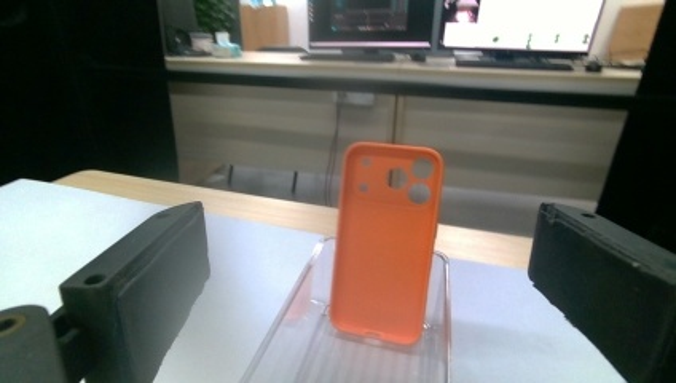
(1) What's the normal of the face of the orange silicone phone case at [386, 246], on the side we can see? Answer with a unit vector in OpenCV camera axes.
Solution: (-0.24, 0.08, -0.97)
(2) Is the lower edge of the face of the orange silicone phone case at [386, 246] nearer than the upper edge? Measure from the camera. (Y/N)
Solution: N
